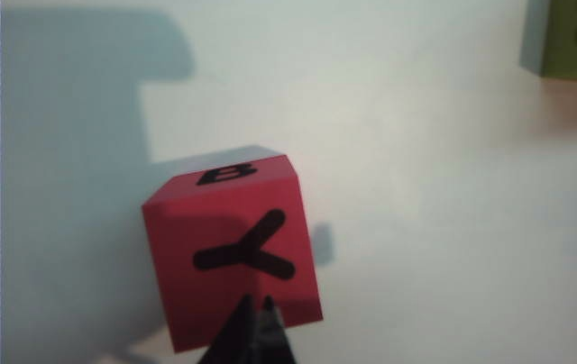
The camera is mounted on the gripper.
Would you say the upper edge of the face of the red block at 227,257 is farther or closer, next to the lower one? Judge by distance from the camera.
closer

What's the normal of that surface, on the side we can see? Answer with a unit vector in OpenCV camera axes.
[0.08, 0.17, -0.98]

